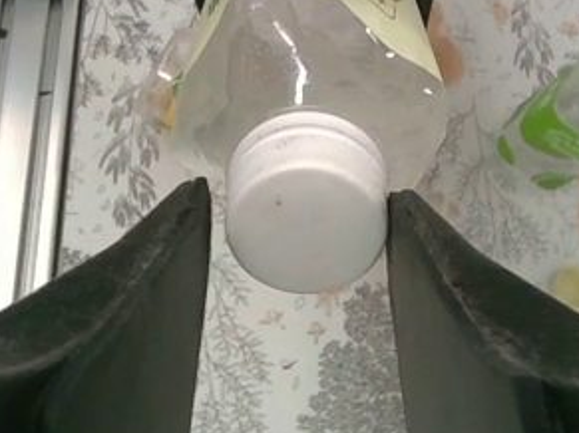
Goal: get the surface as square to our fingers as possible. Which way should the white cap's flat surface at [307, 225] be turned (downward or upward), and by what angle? turn it 26 deg downward
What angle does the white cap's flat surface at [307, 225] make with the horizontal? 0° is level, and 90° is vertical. 48 deg
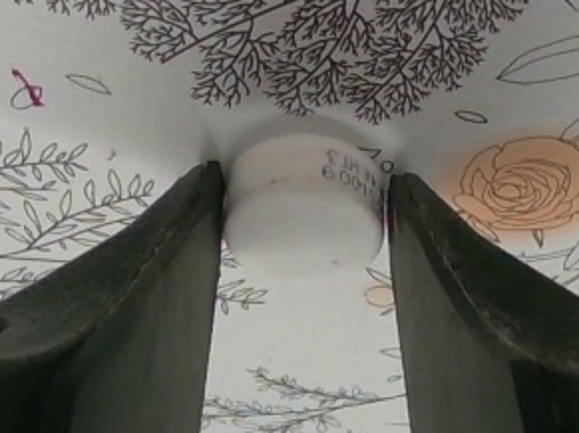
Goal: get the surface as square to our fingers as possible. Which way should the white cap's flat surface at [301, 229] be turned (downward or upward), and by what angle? turn it 12 deg downward
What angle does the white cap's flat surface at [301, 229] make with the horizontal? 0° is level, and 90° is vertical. 2 deg
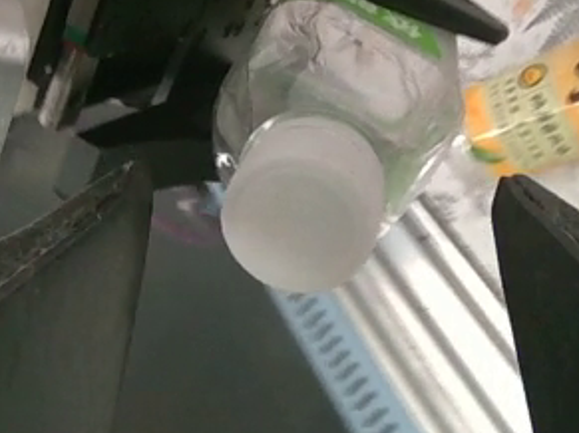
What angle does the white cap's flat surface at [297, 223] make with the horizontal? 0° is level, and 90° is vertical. 42 deg
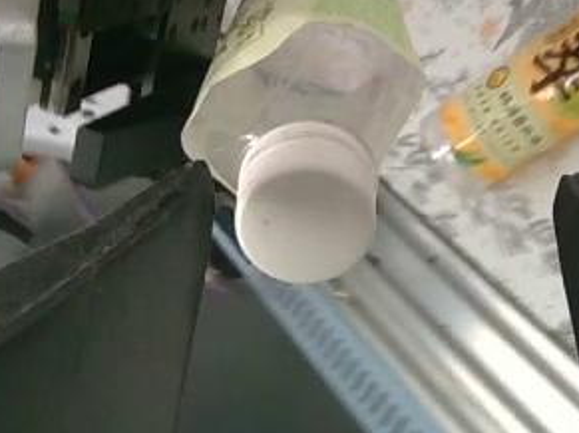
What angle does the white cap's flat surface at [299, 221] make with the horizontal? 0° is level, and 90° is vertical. 56 deg
